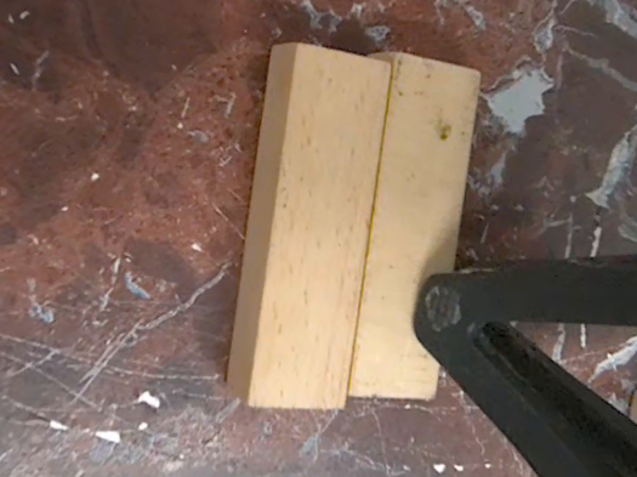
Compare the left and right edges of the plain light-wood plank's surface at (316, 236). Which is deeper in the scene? the right edge
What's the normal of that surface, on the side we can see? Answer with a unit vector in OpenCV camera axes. x=0.44, y=0.13, z=-0.89
